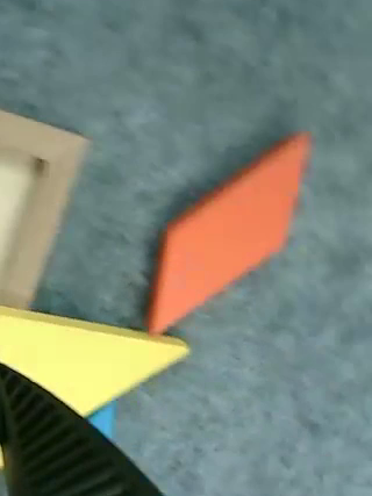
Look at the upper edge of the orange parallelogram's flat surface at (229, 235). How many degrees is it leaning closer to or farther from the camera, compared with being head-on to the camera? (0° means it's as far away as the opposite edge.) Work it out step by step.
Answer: Normal (right, down, forward): x=0.31, y=0.20, z=-0.93
Result: 11 degrees closer to the camera
